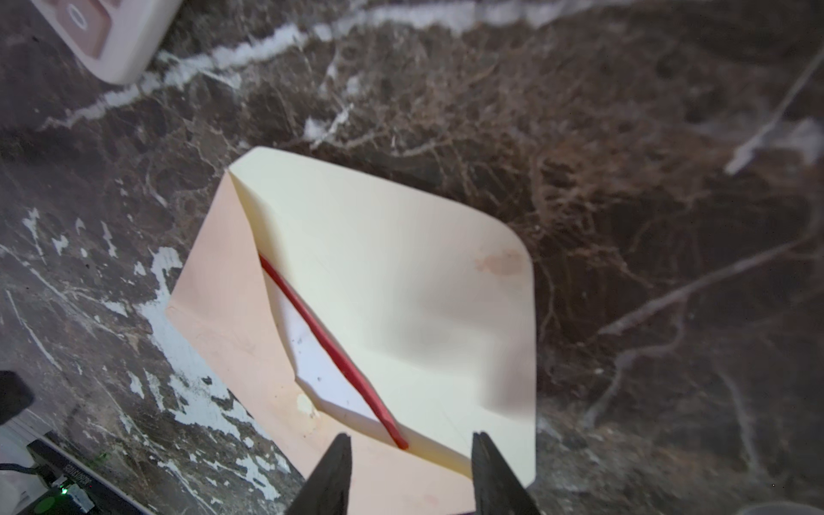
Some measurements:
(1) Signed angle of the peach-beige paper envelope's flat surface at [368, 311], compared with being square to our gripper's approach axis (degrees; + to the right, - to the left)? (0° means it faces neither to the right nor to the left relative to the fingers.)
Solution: -18
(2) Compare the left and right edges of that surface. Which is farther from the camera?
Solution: The left edge.
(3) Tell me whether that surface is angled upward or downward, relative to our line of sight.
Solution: Downward.
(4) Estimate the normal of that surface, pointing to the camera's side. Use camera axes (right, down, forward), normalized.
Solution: x=-0.30, y=0.35, z=-0.89
